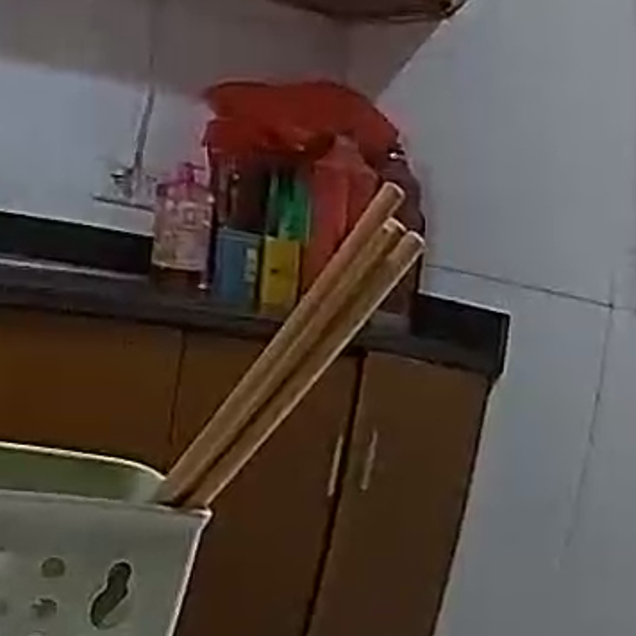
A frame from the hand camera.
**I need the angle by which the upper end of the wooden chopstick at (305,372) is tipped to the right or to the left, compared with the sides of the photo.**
38° to the right

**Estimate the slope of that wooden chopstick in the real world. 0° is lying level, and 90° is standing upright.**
62°

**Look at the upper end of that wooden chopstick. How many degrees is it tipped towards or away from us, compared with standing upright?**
2° towards us

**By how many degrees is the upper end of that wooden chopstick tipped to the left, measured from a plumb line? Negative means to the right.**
-28

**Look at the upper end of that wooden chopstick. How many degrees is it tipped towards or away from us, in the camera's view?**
5° towards us

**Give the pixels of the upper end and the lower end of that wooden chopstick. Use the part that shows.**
(411,227) and (191,512)

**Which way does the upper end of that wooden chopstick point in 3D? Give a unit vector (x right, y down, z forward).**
[0.63, -0.77, -0.05]

